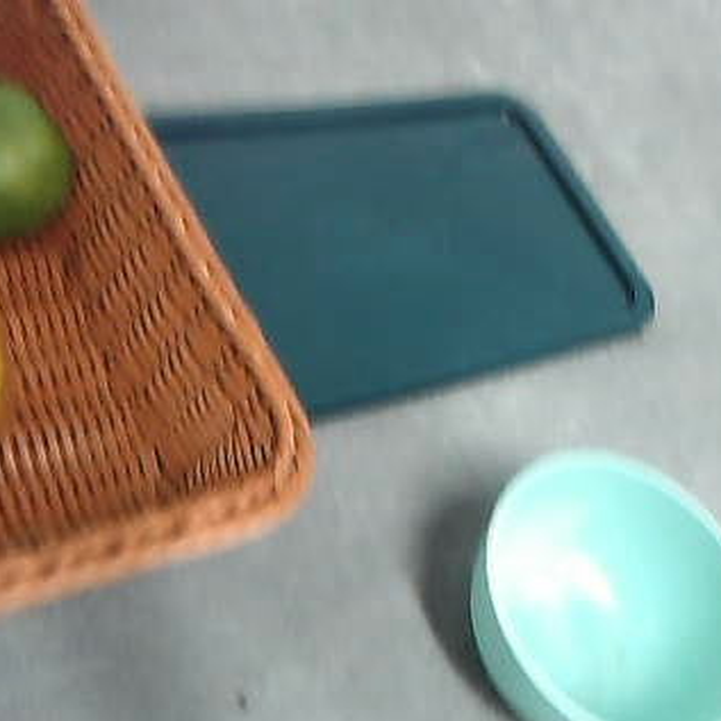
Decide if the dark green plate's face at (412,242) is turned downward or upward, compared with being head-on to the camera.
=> upward
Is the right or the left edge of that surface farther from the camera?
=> the right edge
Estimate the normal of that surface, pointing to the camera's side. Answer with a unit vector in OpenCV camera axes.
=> (0.34, -0.59, -0.74)
